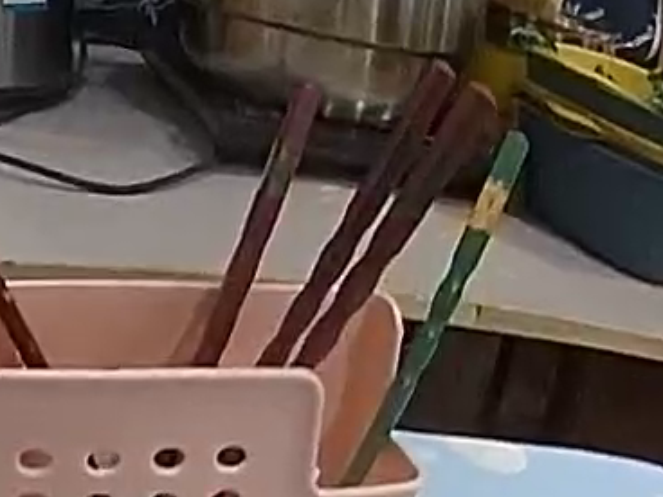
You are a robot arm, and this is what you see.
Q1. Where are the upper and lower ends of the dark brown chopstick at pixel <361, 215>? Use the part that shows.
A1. <448, 63> and <267, 367>

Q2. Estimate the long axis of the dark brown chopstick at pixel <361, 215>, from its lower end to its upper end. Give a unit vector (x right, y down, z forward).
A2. x=0.53, y=-0.82, z=-0.21

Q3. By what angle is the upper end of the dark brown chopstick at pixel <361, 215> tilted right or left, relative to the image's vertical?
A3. Right by 31°.

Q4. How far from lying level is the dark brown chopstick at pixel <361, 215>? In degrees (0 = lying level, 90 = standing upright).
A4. 68°.

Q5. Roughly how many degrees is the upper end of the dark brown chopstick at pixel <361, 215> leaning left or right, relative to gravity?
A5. Right by 22°.

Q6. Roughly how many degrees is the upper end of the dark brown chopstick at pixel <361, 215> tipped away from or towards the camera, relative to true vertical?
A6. Away from the camera by 6°.

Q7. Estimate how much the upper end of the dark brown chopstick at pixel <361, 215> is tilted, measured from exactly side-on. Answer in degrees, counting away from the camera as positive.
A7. -10

